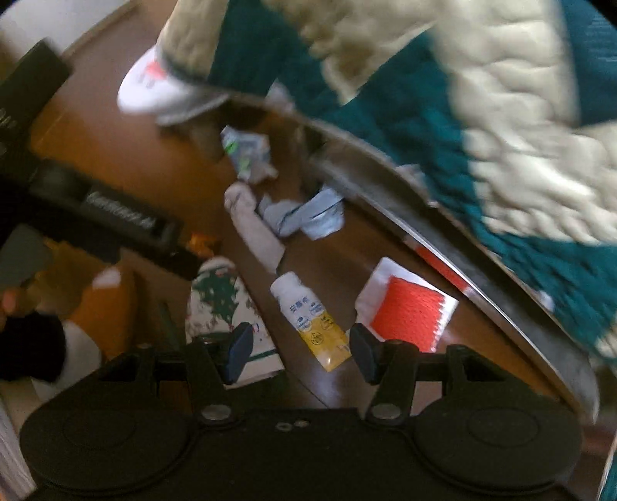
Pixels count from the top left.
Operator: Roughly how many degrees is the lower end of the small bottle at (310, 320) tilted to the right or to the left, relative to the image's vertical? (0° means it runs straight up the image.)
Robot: 37 degrees to the right.
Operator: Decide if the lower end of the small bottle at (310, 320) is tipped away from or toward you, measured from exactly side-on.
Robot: Toward me.
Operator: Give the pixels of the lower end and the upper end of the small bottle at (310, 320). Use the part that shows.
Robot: (343, 362) and (279, 277)
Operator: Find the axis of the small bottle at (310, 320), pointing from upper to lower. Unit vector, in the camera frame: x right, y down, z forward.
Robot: (0.58, 0.70, -0.40)
